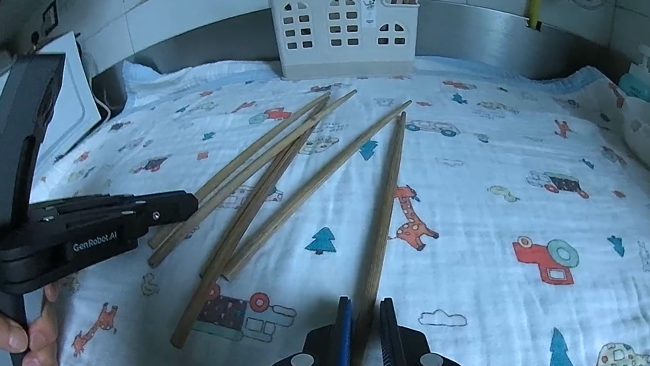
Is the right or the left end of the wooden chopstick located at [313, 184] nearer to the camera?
The left end
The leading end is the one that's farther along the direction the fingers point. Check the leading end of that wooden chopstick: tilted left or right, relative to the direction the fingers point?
Right
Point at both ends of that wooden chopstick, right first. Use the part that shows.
[409, 99] and [224, 276]
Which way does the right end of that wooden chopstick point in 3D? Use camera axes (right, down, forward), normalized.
x=0.58, y=-0.56, z=0.59
